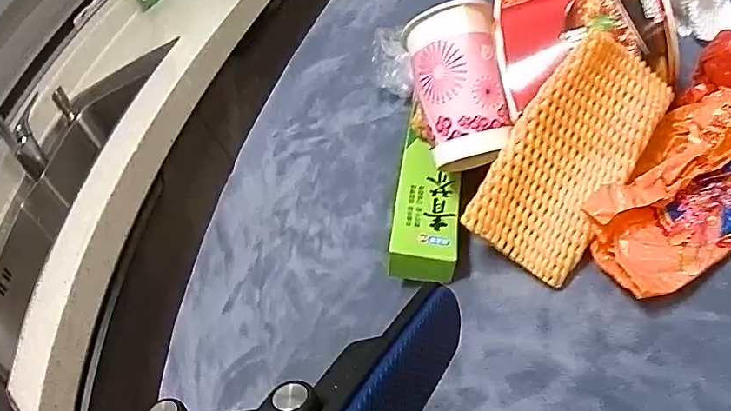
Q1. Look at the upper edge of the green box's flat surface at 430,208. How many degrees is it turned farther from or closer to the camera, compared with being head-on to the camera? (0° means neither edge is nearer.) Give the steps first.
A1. Normal (right, down, forward): [-0.03, -0.59, -0.81]
Result: Farther from the camera by 36 deg

